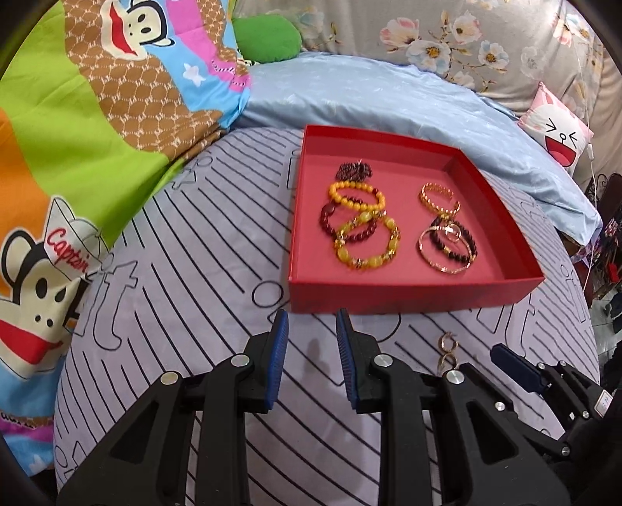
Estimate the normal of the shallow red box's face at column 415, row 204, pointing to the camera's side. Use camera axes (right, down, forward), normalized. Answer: (0.05, -0.61, -0.79)
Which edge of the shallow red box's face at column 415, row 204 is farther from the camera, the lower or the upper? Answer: Upper.
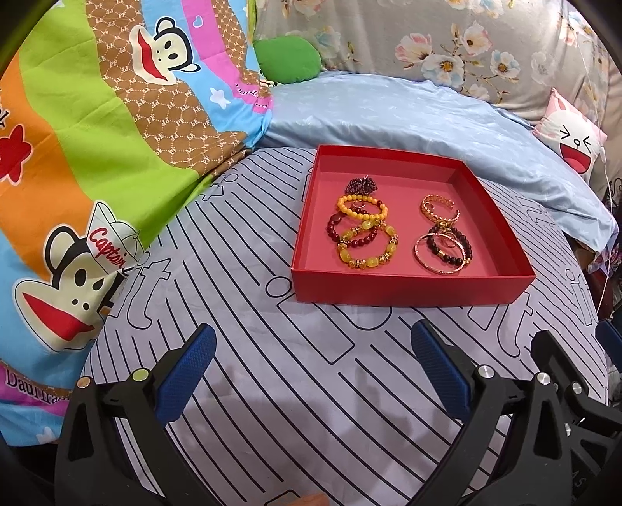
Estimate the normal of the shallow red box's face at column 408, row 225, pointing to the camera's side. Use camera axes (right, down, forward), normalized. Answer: (-0.04, -0.66, -0.75)
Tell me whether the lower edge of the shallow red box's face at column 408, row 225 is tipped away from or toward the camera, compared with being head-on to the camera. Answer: Toward.
